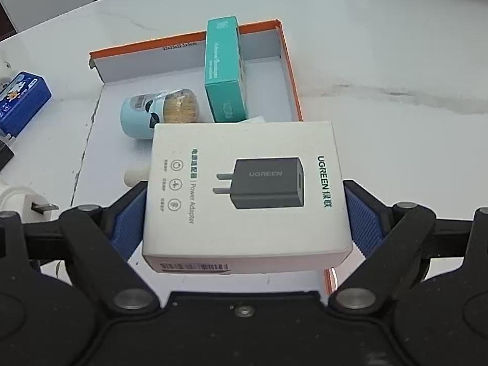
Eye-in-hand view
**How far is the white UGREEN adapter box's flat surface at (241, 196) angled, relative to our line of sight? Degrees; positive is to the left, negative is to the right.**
-1

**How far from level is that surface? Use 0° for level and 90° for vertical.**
11 deg

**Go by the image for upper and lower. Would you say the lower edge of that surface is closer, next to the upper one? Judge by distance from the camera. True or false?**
true

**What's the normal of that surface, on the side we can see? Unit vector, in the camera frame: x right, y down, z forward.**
[0.02, -0.48, -0.88]

